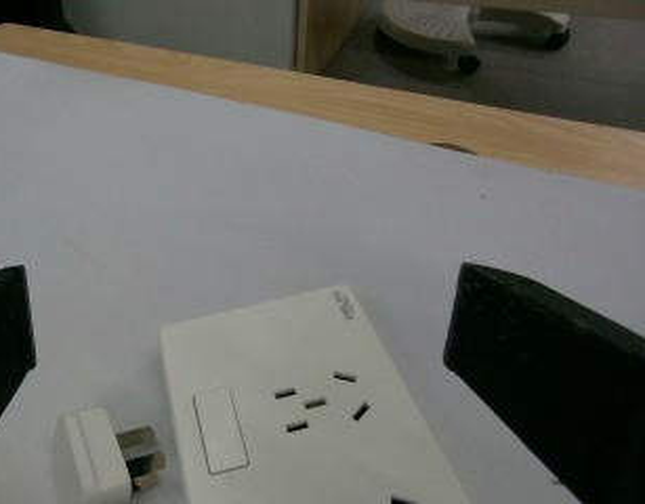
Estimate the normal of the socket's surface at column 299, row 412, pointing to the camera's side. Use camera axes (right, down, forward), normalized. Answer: (0.10, -0.67, -0.73)
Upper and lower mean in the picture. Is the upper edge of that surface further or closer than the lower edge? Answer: Further.
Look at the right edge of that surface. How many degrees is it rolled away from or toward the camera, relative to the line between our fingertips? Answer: Toward by 6°.
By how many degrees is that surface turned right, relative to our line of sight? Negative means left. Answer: 5
